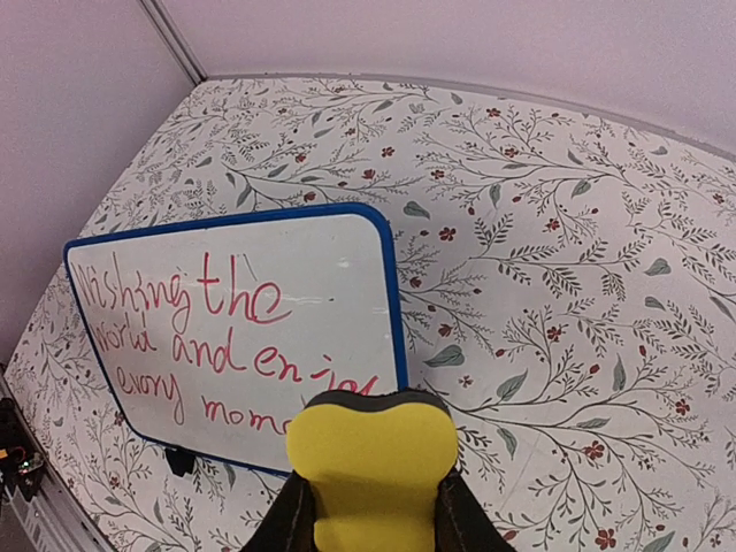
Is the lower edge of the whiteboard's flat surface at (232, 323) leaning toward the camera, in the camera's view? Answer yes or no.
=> no
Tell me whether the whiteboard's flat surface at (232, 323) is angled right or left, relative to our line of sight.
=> left
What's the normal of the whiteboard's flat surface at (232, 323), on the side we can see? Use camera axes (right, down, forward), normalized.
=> x=-0.26, y=0.34, z=-0.90
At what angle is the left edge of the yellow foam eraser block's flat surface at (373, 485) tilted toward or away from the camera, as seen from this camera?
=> 3° away
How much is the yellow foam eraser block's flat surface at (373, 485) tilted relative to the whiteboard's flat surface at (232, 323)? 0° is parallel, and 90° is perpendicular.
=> 20°
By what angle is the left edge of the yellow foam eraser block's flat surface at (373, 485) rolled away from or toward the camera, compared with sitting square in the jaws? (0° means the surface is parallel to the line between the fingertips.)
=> 2° away
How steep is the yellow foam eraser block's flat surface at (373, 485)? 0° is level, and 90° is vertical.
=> 34°
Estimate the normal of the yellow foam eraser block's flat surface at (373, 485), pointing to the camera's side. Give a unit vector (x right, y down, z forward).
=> x=-0.05, y=0.07, z=-1.00
